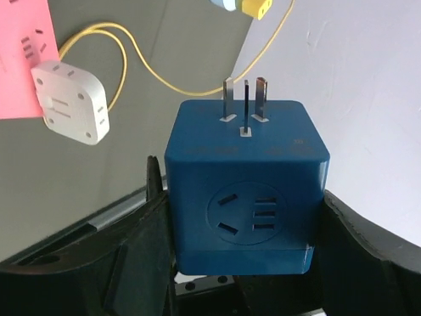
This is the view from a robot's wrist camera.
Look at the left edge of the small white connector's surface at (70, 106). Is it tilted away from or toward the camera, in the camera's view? away
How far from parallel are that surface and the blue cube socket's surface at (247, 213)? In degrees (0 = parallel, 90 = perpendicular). 24 degrees
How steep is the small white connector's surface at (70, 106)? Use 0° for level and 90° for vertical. 80 degrees
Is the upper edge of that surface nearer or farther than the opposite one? nearer
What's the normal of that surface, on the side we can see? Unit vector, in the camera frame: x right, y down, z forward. x=-0.38, y=0.63, z=-0.68
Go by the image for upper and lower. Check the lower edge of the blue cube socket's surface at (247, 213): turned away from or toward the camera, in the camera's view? away
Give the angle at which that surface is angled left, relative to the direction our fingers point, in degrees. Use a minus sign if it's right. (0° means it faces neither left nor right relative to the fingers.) -3
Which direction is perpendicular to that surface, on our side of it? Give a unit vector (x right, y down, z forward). x=-0.05, y=0.49, z=-0.87
